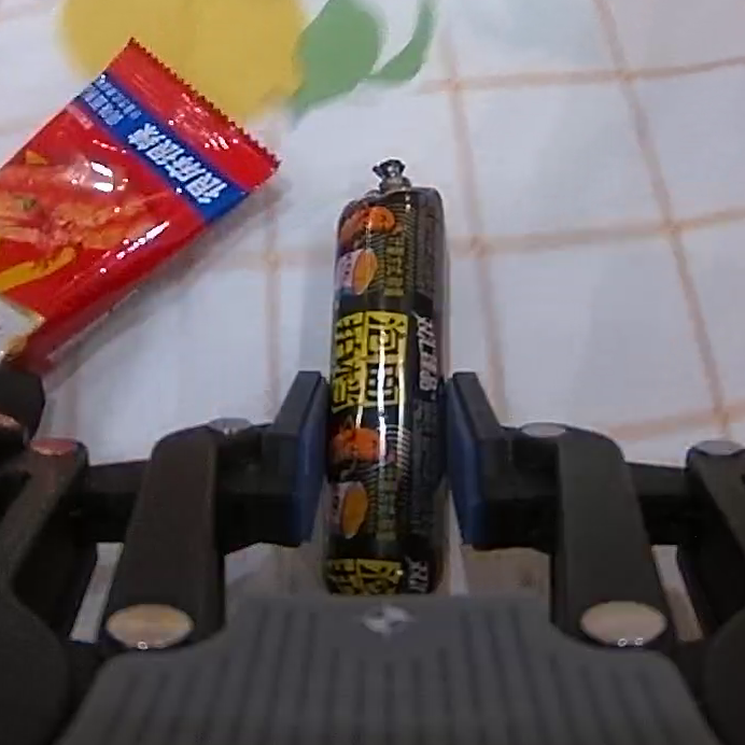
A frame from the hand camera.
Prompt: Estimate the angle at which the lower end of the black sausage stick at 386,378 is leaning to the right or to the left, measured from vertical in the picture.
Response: to the left by 2 deg

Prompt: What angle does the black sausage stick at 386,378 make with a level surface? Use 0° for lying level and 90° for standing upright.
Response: 3 deg

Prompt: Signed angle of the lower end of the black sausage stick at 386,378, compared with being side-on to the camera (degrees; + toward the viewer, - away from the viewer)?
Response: 24

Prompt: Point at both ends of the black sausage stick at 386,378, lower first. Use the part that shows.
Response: 379,594 and 393,160

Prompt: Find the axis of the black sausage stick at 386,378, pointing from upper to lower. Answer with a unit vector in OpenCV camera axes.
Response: x=-0.04, y=0.92, z=-0.38

